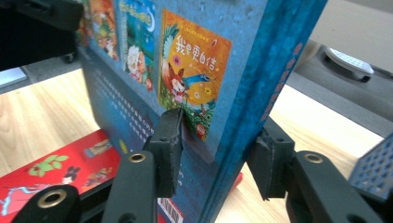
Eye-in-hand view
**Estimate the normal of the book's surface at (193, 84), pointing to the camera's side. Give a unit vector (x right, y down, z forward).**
[-0.76, 0.27, -0.59]

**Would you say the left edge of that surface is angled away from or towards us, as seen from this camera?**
away

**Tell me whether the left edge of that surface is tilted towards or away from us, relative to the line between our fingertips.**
away

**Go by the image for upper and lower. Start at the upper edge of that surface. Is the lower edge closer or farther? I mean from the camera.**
farther

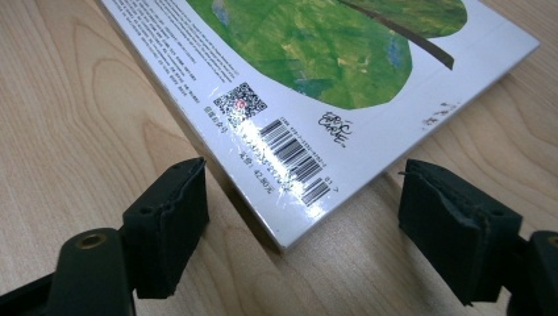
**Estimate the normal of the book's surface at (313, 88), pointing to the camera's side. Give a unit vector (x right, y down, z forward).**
[-0.05, -0.35, -0.93]

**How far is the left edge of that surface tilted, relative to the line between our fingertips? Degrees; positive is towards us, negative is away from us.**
-3

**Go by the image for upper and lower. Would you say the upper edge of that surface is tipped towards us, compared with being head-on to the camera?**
no

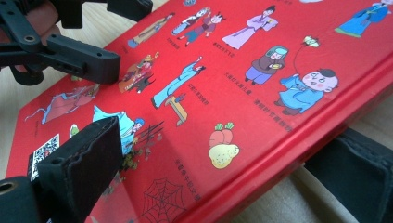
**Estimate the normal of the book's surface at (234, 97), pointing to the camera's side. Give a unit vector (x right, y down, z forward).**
[-0.38, -0.54, -0.76]

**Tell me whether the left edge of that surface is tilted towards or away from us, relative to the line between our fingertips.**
away

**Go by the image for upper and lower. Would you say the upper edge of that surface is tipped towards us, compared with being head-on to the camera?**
no

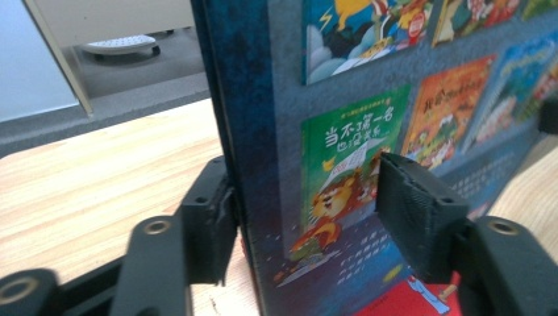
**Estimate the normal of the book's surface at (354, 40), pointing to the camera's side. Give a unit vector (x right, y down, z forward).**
[0.49, 0.49, -0.73]

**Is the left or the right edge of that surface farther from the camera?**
right

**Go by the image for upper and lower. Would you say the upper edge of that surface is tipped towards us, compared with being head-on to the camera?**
yes

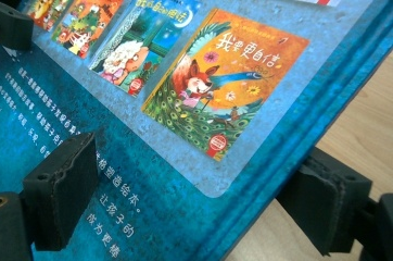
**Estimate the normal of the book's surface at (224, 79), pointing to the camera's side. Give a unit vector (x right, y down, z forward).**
[-0.34, -0.21, -0.92]

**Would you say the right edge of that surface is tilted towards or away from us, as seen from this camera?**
towards

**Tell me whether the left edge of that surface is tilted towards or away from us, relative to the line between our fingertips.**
away

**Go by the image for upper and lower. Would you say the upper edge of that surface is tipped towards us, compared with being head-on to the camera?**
no

